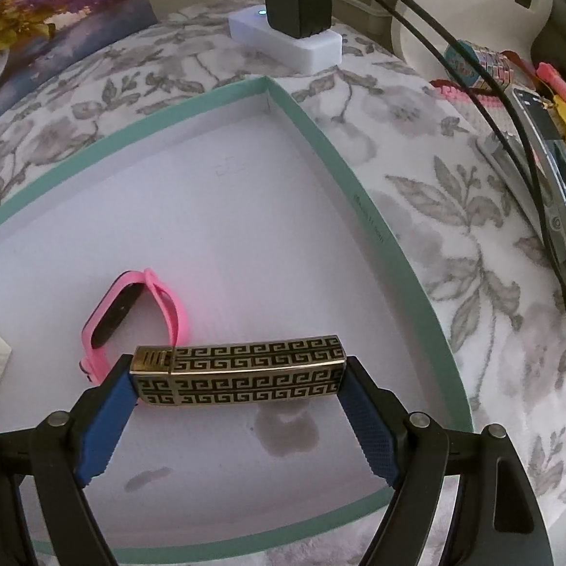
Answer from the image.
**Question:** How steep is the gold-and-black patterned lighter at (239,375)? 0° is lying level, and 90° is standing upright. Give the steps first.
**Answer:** Ends: right (347,363); left (130,378)
Axis, left to right (right, down, forward): (0.98, -0.07, 0.17)
Up: (0.00, -0.31, -0.95)
Result: 8°

